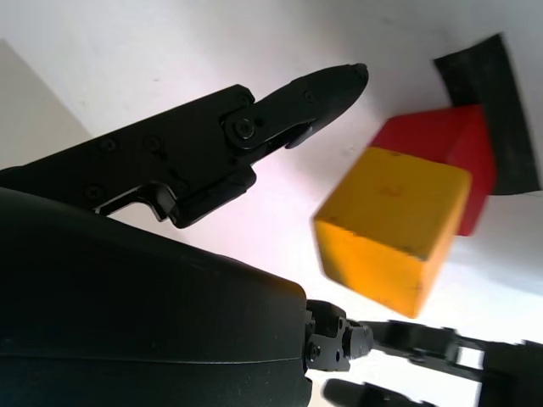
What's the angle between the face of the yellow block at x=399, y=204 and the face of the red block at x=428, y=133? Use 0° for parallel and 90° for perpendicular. 20 degrees
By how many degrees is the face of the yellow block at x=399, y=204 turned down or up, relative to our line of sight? up by 41 degrees
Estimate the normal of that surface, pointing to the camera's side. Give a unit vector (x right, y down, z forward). (-0.31, -0.66, -0.69)
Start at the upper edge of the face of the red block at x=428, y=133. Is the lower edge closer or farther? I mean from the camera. closer
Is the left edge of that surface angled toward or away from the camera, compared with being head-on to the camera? away
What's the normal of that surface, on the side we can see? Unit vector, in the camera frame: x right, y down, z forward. (-0.51, -0.75, -0.42)
